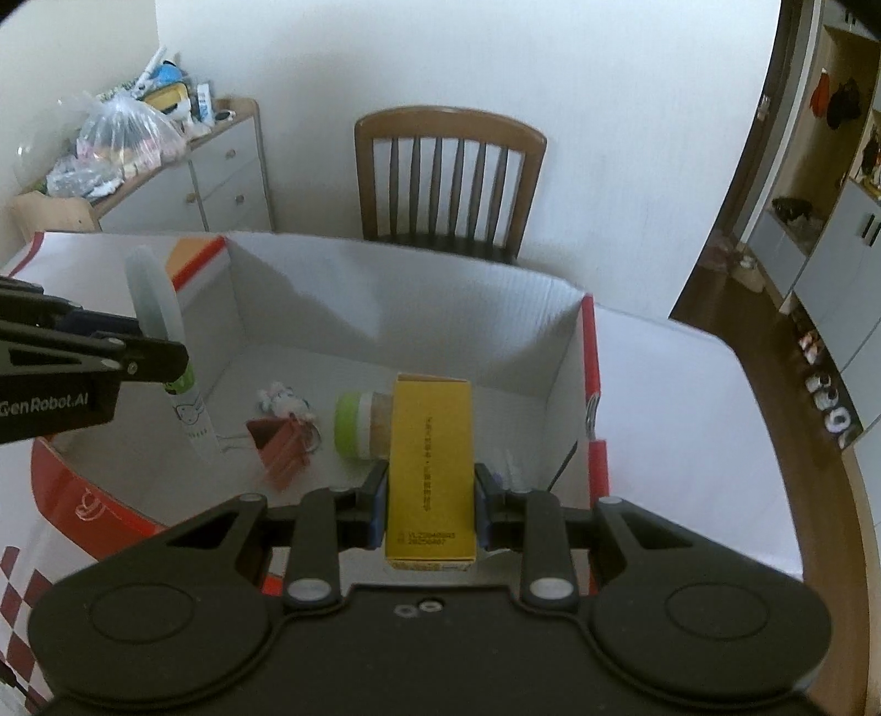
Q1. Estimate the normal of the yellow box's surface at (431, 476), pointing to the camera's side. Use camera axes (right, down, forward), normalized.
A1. x=0.00, y=-0.59, z=-0.80

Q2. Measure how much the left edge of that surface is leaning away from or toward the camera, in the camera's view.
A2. Away from the camera by 1 deg.

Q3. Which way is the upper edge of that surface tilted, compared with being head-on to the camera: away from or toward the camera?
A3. Away from the camera.

